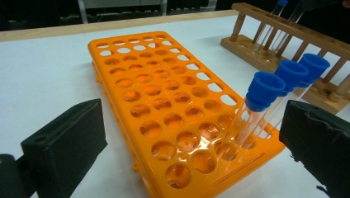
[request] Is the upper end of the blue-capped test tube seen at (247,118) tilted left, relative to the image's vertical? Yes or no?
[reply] No
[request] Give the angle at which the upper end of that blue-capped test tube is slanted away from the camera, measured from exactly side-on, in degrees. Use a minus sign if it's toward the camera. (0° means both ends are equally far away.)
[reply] -53
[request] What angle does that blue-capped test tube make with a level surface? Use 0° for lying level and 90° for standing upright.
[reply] 82 deg
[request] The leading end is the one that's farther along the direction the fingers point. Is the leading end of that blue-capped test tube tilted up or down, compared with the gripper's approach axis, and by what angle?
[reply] Down by 59 deg
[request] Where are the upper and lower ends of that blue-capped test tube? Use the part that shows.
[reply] (272,74) and (224,159)
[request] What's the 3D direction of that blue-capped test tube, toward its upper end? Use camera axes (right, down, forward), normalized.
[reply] (0.02, -0.66, -0.75)
